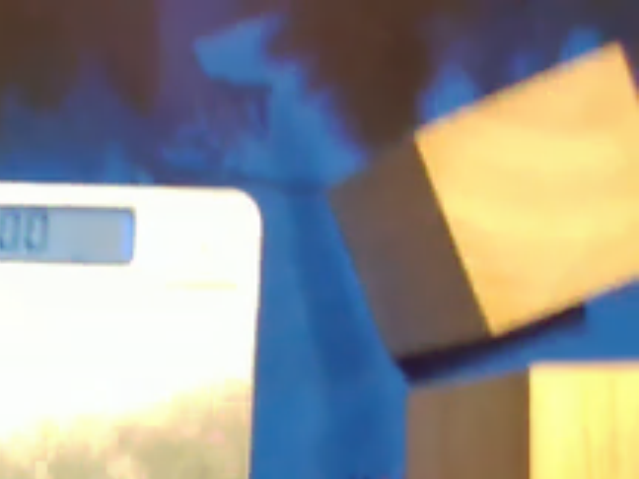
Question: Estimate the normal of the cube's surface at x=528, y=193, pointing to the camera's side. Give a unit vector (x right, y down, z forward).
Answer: (0.32, -0.15, -0.93)

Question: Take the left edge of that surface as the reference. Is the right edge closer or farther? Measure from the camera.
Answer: farther

